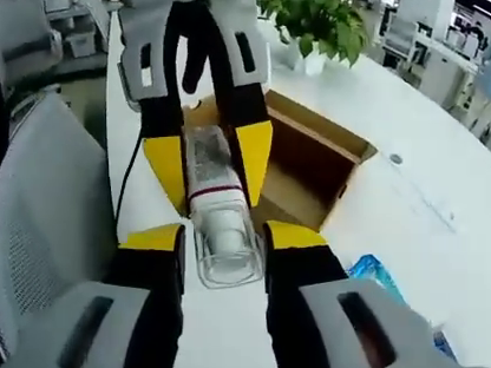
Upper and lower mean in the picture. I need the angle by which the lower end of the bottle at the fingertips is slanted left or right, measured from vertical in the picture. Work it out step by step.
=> Ends: lower (x=237, y=285); upper (x=200, y=126)
Result: Right by 13 deg.
